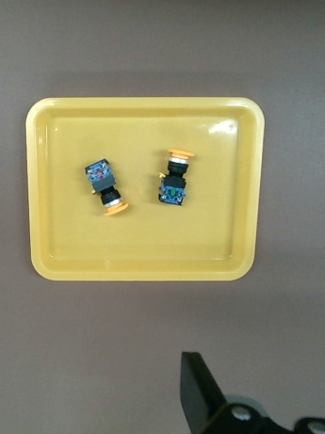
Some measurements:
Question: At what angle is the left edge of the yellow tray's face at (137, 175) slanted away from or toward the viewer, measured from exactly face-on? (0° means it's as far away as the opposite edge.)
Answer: toward by 4°

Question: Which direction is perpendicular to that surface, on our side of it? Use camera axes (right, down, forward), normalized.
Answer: x=0.14, y=0.15, z=-0.98

